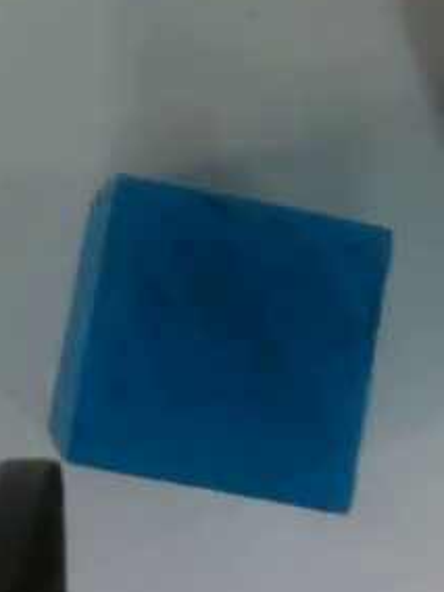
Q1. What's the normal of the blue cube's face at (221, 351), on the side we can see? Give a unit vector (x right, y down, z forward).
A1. x=0.18, y=-0.01, z=-0.98

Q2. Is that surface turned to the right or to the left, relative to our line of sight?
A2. to the right

